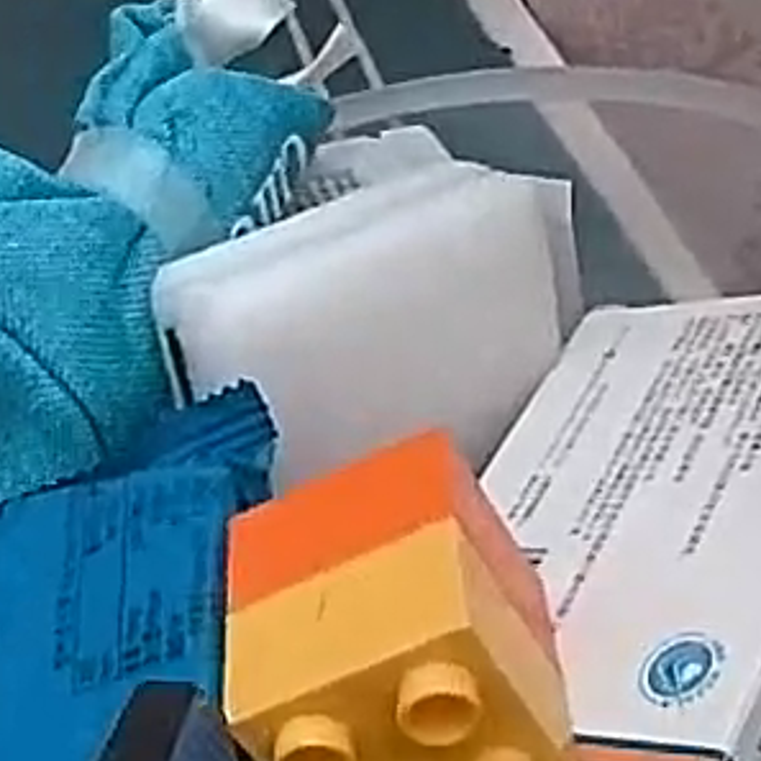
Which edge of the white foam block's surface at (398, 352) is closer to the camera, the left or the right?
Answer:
Left.
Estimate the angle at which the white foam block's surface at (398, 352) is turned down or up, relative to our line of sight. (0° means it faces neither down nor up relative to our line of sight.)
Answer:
15 deg down.
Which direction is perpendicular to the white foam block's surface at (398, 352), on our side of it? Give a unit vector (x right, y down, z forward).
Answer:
(0.51, 0.23, -0.83)
